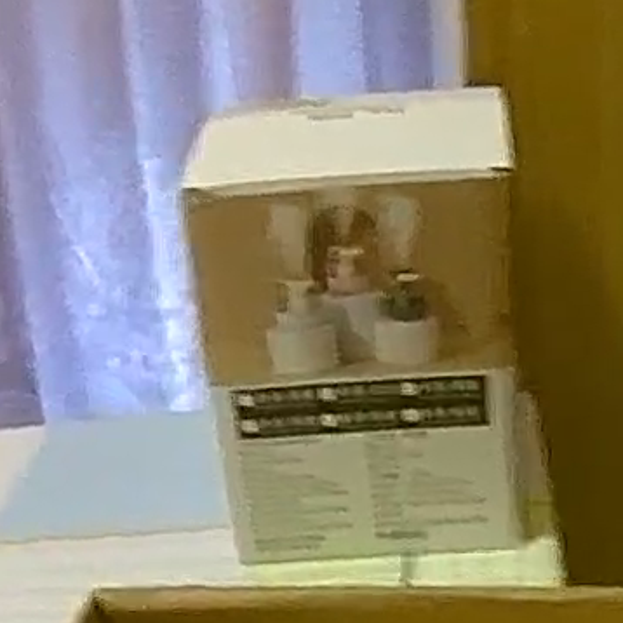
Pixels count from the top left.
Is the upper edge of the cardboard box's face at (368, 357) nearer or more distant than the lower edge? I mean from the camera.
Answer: Nearer.
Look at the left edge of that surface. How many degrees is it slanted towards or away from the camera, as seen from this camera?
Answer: Away from the camera by 3°.
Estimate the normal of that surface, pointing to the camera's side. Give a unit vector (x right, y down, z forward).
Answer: [-0.09, 0.41, -0.91]
